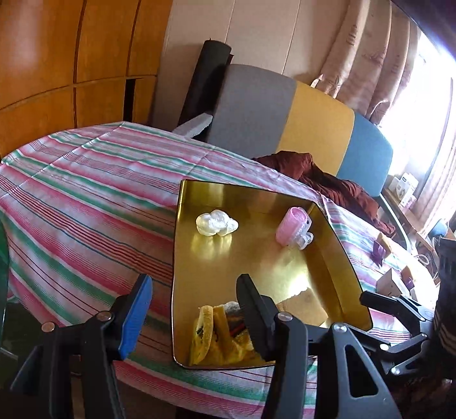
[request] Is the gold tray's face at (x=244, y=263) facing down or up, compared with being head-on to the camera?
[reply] Up.
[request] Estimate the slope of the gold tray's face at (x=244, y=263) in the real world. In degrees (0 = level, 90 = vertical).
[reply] 1°.
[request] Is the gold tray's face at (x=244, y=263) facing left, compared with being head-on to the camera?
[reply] No.
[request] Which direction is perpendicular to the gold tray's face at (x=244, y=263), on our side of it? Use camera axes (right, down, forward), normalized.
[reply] x=0.27, y=-0.75, z=-0.61
